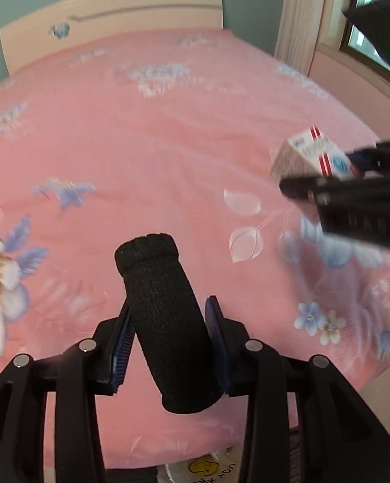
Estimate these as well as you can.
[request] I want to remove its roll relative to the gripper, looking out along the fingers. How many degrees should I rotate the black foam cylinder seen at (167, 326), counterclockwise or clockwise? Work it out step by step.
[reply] Ends: upper (140, 237); lower (197, 412)
Axis, lower to upper (right, down, forward): (-0.34, -0.88, 0.33)
Fingers: (-0.10, -0.24, 0.97)
Result: Turn it 22 degrees CW
